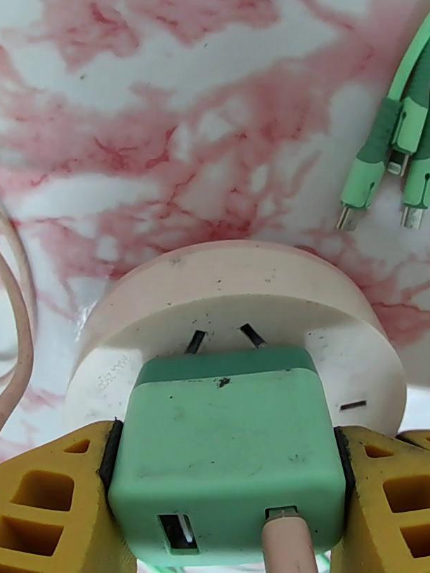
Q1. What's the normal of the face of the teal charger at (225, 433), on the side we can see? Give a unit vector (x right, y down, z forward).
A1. x=-0.14, y=-0.90, z=-0.41

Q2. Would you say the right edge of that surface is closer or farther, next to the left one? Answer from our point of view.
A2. closer

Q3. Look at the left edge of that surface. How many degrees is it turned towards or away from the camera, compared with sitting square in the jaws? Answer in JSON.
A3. {"direction": "away", "degrees": 8}

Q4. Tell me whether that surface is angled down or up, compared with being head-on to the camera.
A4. up

